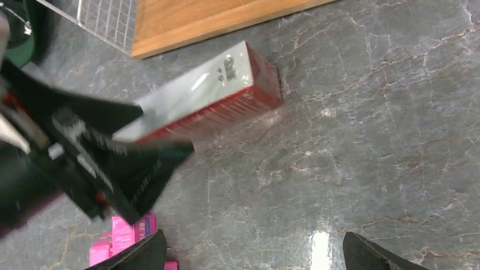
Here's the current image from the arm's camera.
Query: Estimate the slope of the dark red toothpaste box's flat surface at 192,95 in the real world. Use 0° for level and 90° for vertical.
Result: 4 degrees
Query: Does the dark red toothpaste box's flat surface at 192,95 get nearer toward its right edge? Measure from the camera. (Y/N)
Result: Y
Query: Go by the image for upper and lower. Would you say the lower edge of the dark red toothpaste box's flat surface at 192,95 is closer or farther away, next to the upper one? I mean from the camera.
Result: closer
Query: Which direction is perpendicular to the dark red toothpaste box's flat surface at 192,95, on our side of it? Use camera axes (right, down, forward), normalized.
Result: (-0.54, -0.20, -0.82)
